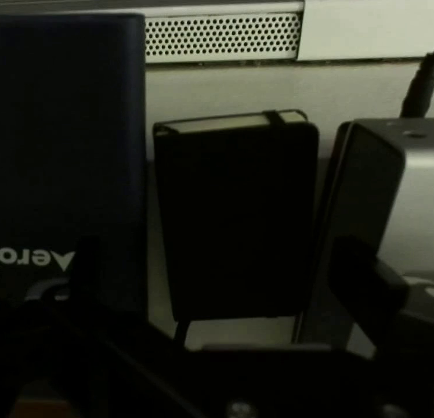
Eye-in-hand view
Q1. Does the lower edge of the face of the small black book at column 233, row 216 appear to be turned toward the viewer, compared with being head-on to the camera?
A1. no

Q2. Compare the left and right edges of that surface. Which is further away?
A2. the right edge

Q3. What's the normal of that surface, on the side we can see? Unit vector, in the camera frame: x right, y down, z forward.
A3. (0.11, 0.50, -0.86)

